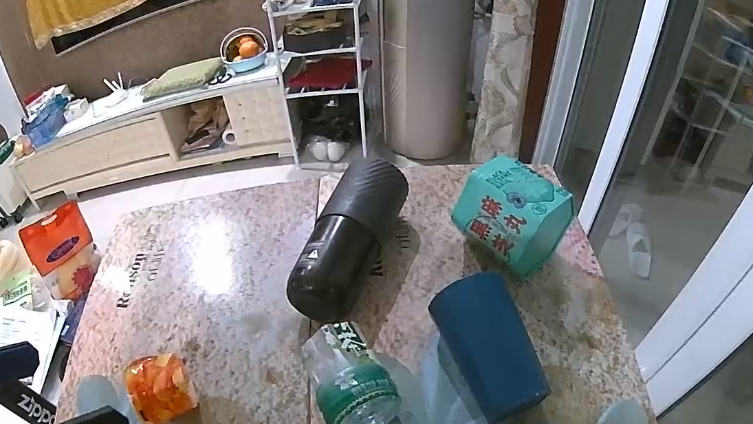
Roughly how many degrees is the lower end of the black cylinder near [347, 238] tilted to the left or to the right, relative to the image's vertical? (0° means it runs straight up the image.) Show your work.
Ends: lower [307, 316]; upper [389, 162]
Result: 28 deg to the left
